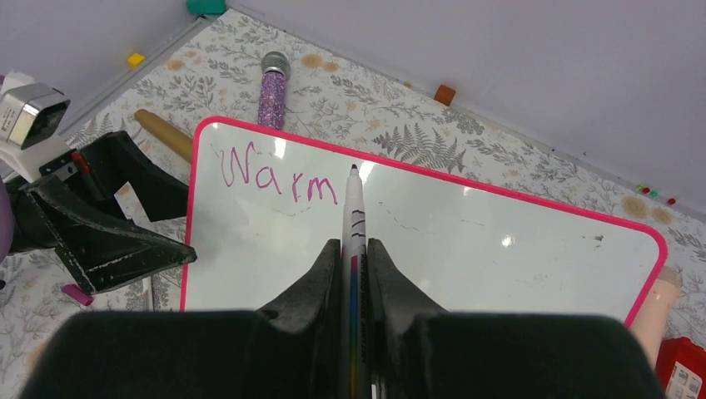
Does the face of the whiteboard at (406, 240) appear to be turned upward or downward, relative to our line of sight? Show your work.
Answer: Normal (right, down, forward): [-0.19, 0.30, -0.93]
Result: Down
